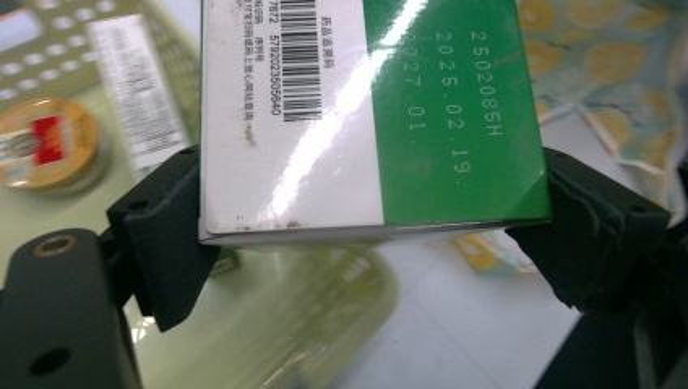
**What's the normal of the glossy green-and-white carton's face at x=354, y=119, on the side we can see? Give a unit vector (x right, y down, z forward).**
[0.05, -0.21, -0.98]

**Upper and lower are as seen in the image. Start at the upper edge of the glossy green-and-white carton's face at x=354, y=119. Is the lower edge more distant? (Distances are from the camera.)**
no

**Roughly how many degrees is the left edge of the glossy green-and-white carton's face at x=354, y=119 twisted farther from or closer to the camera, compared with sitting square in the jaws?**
3° closer

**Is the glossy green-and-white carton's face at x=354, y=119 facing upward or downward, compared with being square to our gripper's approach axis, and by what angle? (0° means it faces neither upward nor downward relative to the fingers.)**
30° up

